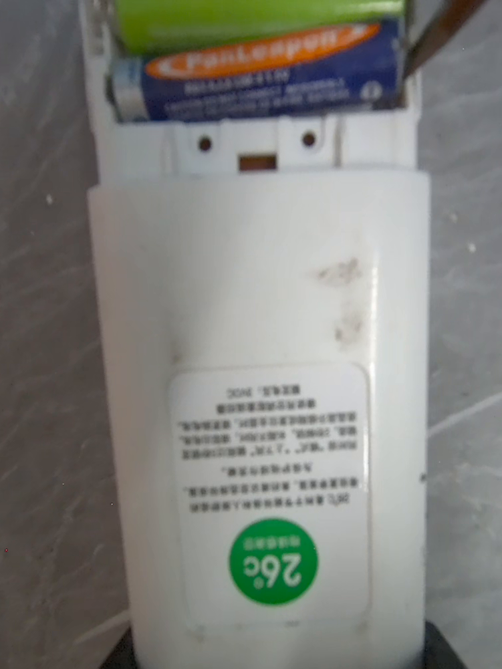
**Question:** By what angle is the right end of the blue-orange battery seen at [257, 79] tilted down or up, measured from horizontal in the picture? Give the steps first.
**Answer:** Ends: right [402, 60]; left [113, 97]
Result: up by 7 degrees

